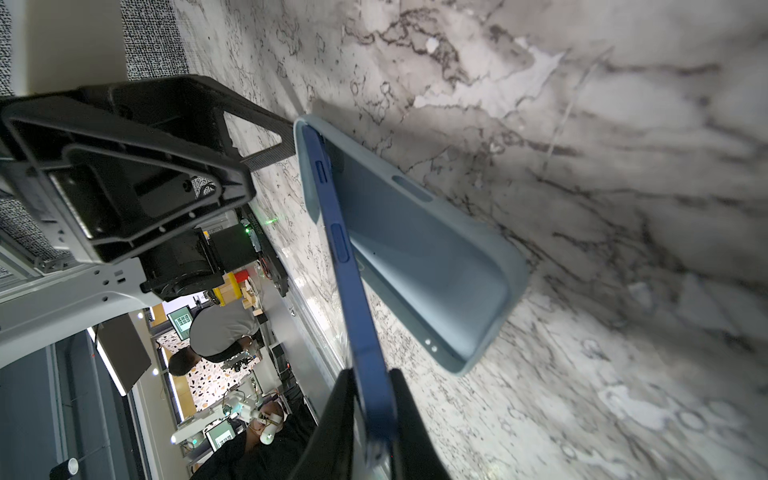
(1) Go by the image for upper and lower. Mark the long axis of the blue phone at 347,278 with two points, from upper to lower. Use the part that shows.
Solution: 309,124 and 392,457
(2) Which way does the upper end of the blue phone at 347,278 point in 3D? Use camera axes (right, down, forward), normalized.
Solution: (-0.31, -0.76, 0.57)
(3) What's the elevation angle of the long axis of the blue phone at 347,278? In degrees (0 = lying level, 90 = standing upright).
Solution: 21°
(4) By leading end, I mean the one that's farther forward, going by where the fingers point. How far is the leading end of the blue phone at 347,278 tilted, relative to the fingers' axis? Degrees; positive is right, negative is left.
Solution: -17
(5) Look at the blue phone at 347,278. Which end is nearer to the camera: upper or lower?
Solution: lower
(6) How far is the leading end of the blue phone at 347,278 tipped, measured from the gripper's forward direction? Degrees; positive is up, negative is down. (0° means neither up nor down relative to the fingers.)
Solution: 24
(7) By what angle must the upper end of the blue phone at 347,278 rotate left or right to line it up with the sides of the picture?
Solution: turn it right by 14°
